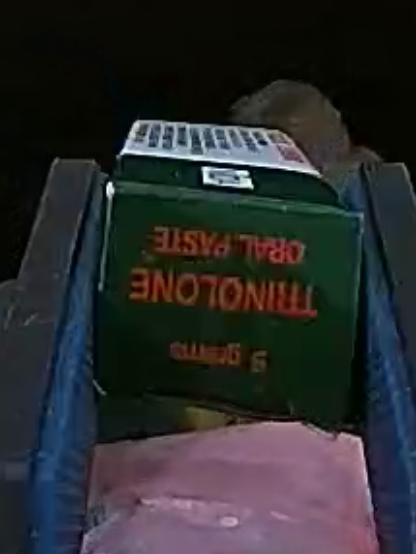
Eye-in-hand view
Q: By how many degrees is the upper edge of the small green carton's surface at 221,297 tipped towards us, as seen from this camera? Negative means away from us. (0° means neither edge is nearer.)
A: 11
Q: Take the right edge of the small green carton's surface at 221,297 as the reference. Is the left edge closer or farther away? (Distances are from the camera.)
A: farther away
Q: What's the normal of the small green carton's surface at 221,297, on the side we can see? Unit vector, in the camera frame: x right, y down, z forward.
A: (-0.19, 0.18, -0.96)
